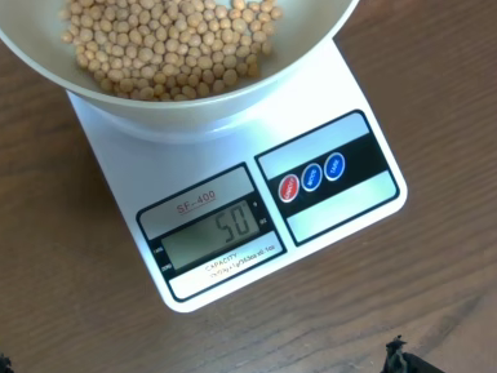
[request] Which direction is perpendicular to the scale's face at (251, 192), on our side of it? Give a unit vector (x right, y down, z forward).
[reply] (0.15, -0.14, -0.98)
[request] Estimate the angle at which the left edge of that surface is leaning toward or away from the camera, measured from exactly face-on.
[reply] Toward the camera by 9 degrees.
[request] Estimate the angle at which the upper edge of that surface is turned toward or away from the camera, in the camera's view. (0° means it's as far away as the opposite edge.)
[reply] Away from the camera by 7 degrees.
